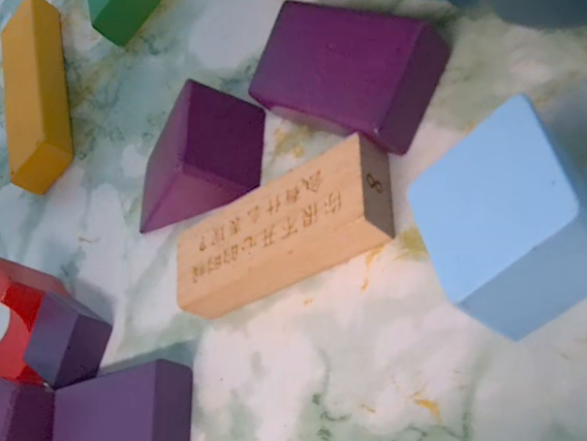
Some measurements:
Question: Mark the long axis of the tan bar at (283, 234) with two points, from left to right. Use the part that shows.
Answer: (172, 290) and (394, 177)

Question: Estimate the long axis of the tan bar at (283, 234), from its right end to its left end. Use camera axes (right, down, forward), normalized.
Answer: [-0.76, 0.36, 0.54]

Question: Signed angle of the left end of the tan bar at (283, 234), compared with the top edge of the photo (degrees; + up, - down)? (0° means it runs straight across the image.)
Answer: -27

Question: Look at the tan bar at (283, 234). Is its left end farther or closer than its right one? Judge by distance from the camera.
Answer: Farther

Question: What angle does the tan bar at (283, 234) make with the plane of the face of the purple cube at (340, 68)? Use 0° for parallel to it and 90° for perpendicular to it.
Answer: 1 degree

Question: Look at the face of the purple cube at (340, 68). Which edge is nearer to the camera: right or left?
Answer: The right edge

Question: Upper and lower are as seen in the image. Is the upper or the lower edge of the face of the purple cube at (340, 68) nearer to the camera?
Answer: The lower edge

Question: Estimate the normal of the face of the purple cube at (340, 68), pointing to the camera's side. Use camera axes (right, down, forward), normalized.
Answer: [-0.66, -0.35, -0.67]

